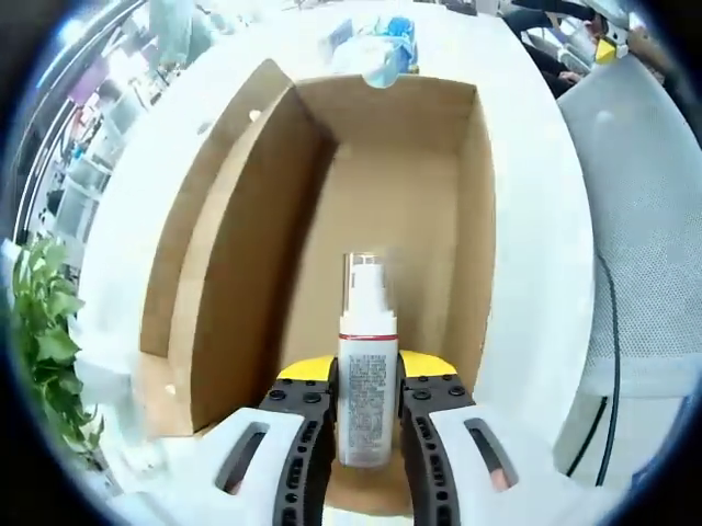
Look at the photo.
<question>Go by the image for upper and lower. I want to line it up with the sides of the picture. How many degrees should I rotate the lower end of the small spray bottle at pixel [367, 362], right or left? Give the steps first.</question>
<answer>Ends: lower [368, 467]; upper [365, 253]
Result: turn it left by 1 deg</answer>
